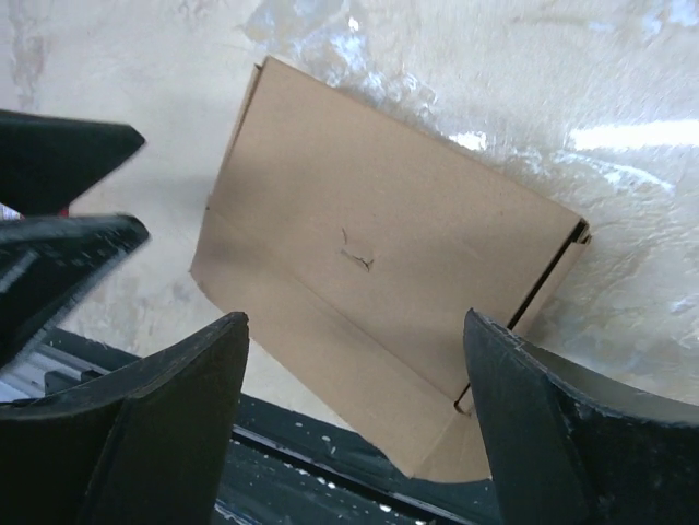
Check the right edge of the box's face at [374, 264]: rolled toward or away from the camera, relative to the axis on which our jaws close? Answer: toward
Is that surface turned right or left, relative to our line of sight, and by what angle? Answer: 29° left
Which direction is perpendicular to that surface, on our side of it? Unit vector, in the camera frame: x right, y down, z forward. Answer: [-0.53, 0.04, -0.85]
